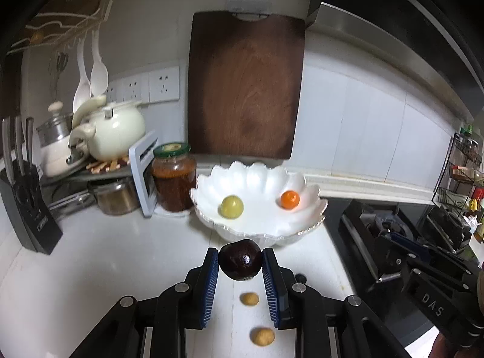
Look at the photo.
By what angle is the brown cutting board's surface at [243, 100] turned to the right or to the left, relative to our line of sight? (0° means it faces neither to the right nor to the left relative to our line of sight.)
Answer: 0°
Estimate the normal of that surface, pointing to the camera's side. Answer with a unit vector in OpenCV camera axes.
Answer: x=-0.01, y=0.44, z=-0.90
